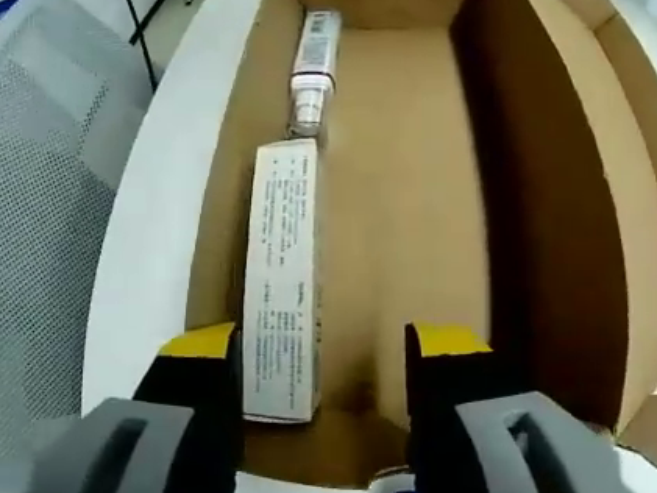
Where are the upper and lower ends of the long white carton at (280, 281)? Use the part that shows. (286, 138) and (280, 421)
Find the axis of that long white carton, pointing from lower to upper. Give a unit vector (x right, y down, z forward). (-0.02, -0.97, 0.24)
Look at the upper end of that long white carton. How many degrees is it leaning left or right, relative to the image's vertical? right by 1°
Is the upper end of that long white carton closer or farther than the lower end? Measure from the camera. farther
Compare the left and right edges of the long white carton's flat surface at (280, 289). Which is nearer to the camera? the right edge
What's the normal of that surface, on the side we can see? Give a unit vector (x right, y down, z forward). (-0.11, -0.23, -0.97)
